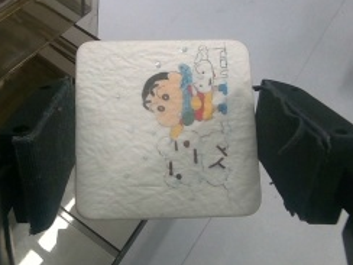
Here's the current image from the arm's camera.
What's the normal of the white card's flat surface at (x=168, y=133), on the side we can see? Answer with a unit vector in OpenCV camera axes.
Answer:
x=0.11, y=-0.19, z=-0.98
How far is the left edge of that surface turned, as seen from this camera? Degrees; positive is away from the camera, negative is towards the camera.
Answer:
-5
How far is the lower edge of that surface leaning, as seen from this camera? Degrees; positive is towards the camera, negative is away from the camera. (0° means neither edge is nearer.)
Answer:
11
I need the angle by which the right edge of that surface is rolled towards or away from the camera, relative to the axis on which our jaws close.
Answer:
1° away
